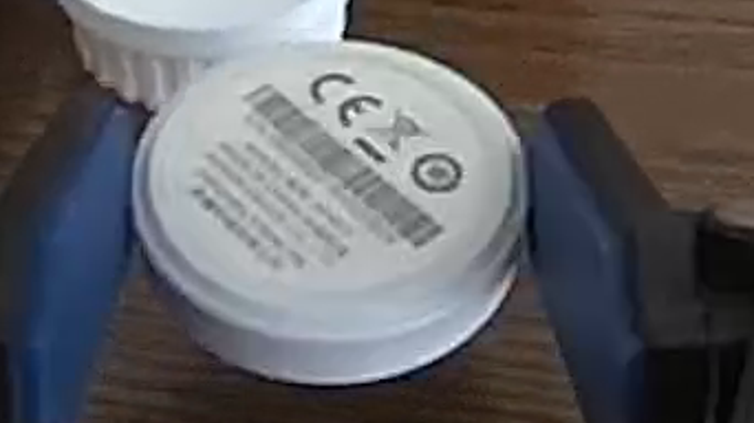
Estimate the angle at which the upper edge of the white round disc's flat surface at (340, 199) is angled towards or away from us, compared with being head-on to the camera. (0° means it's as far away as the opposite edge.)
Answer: away by 39 deg
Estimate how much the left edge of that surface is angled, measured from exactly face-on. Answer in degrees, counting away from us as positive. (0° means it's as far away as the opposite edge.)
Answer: 5
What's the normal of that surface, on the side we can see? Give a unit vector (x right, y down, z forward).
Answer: x=-0.05, y=-0.62, z=-0.78
